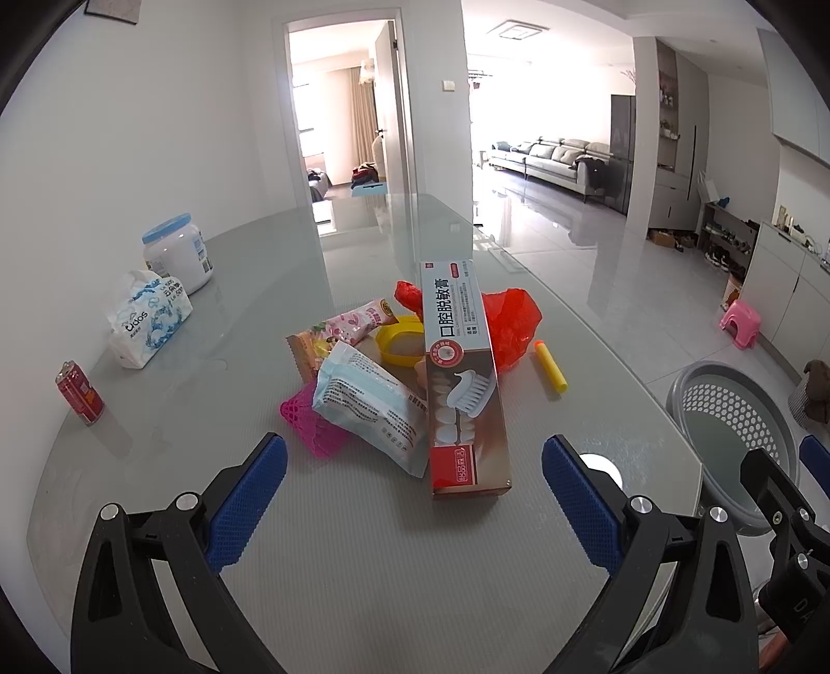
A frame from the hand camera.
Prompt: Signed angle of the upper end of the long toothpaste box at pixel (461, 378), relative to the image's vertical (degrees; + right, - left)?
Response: -7

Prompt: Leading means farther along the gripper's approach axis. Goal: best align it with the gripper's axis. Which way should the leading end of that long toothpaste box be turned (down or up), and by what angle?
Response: Turn it 42 deg down.

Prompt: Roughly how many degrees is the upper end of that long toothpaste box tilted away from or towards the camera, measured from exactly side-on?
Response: 31 deg away from the camera.

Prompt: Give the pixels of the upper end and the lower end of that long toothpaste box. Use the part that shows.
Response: (444, 259) and (474, 497)

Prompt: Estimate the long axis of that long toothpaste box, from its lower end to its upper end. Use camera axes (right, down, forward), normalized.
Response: x=-0.04, y=-0.82, z=0.57

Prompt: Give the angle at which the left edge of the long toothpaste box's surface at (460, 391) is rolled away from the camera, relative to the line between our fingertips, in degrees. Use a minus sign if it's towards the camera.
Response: 5

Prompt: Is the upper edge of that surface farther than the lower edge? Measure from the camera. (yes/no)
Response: Yes.

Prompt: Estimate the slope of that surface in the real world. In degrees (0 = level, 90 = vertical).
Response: 17 deg.

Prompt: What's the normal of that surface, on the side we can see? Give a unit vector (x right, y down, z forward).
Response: x=-0.07, y=-0.57, z=-0.82

